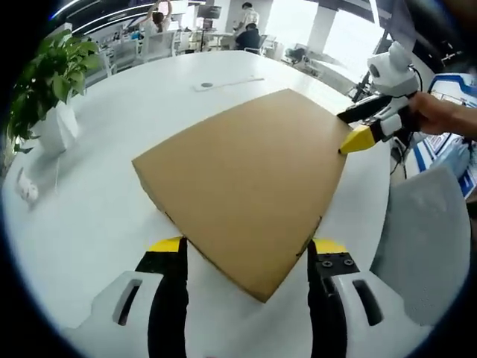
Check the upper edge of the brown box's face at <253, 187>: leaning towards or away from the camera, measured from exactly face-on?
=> away from the camera
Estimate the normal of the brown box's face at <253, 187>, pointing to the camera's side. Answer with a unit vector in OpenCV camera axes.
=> [0.15, -0.56, -0.82]
